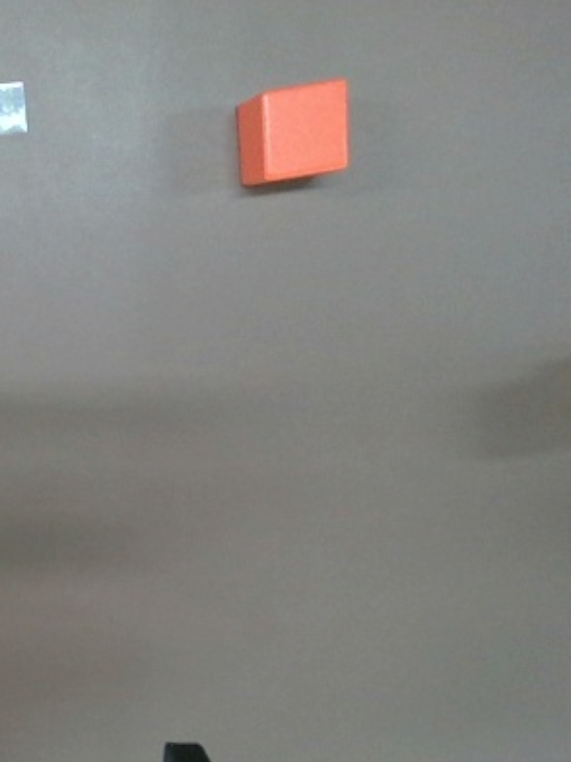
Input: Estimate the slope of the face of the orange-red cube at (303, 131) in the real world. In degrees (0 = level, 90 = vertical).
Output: 3°
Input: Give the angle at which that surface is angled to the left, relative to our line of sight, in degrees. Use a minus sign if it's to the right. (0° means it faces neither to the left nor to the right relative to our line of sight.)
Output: -17
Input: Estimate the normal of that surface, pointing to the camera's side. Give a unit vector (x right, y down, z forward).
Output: [0.29, 0.18, -0.94]
